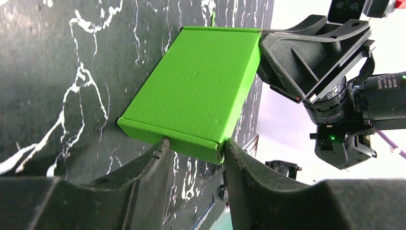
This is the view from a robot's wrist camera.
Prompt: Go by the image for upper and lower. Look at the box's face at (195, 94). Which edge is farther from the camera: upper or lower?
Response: the upper edge

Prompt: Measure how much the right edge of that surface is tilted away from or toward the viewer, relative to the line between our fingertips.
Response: 9 degrees toward the viewer

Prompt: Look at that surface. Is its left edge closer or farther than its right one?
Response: farther

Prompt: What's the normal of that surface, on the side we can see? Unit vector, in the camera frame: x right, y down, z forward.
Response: [-0.15, -0.58, -0.80]

